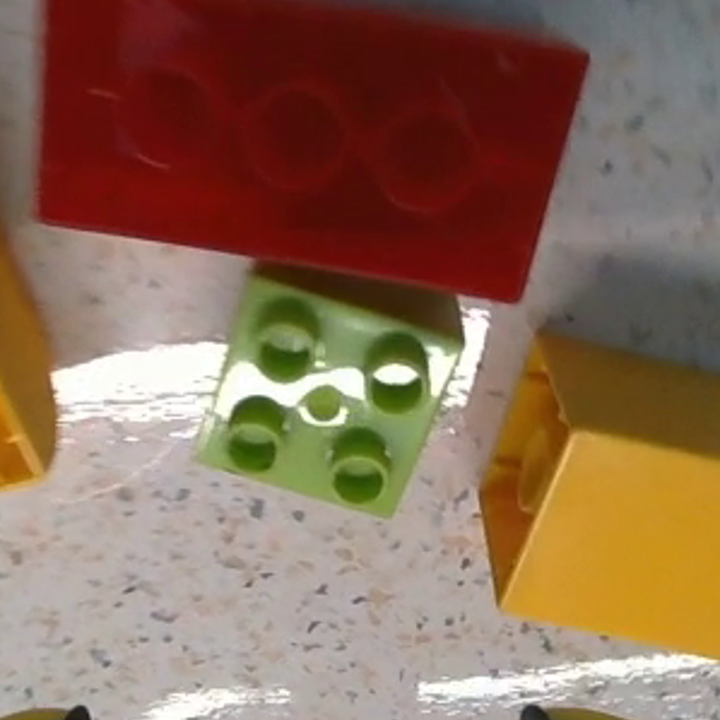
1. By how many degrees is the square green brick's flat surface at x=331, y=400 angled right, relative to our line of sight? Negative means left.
-5
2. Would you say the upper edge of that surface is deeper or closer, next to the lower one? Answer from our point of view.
closer
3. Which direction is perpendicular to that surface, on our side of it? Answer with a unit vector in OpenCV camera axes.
(-0.04, 0.40, -0.91)
